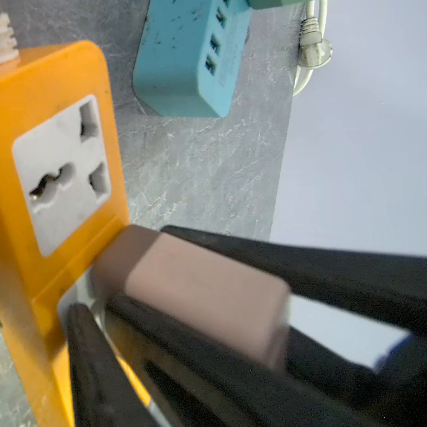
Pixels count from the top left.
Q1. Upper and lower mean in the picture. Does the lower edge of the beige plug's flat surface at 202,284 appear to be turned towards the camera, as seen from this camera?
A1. yes

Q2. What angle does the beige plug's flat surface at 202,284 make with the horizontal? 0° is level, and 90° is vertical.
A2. 88°

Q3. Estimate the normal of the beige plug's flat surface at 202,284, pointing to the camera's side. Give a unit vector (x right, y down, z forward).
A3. (0.03, -0.78, -0.62)

